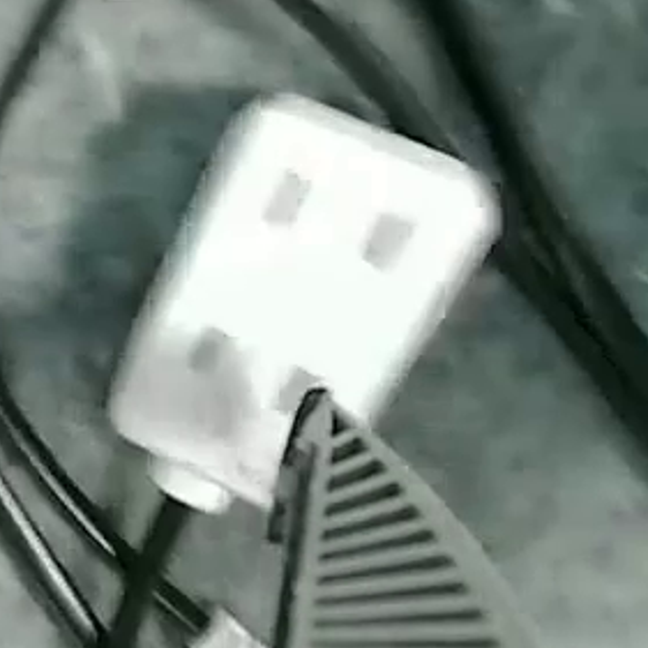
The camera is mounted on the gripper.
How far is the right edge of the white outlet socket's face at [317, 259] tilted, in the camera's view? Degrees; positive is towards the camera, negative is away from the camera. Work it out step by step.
Normal (right, down, forward): [-0.02, 0.38, -0.92]
Result: 1
